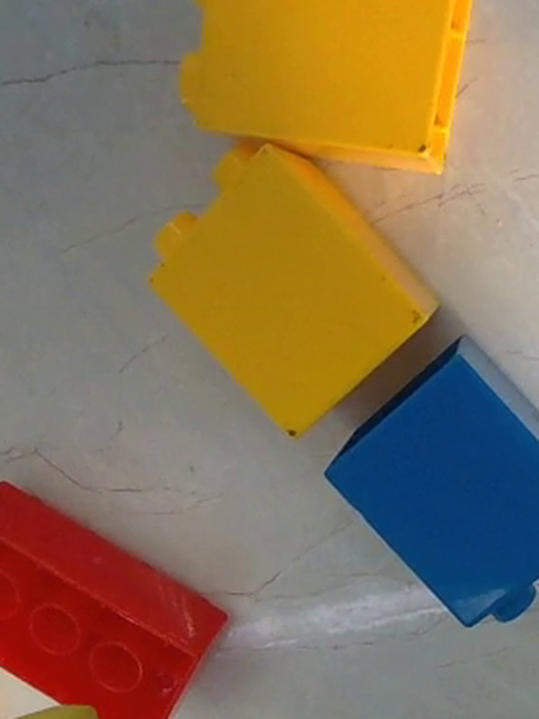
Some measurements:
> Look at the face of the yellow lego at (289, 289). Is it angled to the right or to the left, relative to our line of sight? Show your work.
Normal (right, down, forward): [-0.28, 0.13, -0.95]
Result: left
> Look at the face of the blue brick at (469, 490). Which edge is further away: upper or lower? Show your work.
Normal (right, down, forward): [-0.29, 0.16, -0.95]
Result: lower
